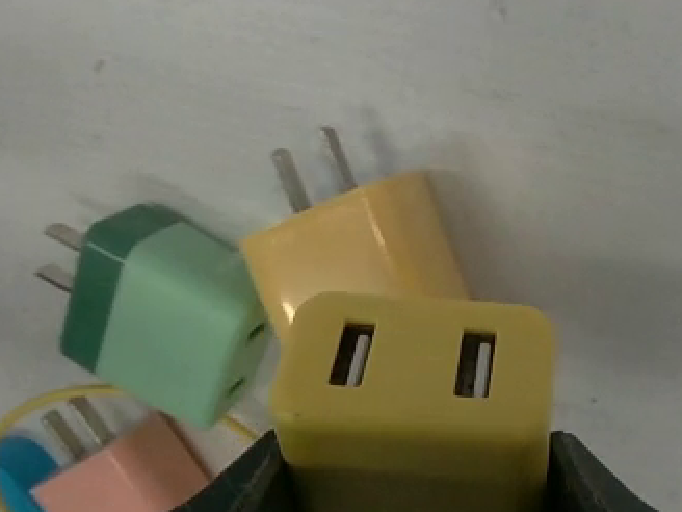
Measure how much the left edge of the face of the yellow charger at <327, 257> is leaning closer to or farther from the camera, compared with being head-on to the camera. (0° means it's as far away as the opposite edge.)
23 degrees farther
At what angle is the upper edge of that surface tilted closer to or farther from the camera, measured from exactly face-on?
12 degrees closer
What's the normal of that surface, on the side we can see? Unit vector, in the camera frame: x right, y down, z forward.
[-0.37, 0.19, -0.91]
